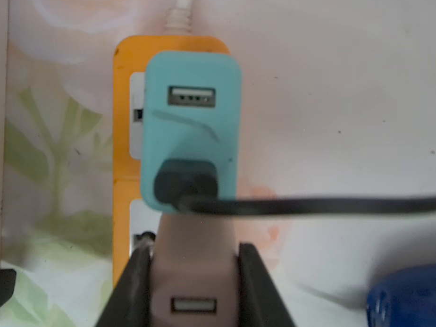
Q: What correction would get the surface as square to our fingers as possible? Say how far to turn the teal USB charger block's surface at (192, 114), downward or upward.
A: Turn it 32° down
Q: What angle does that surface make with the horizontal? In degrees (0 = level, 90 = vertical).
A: 9°
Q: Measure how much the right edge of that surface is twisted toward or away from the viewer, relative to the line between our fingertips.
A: 2° toward
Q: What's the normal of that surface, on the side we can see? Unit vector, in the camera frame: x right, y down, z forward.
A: (0.04, 0.15, -0.99)
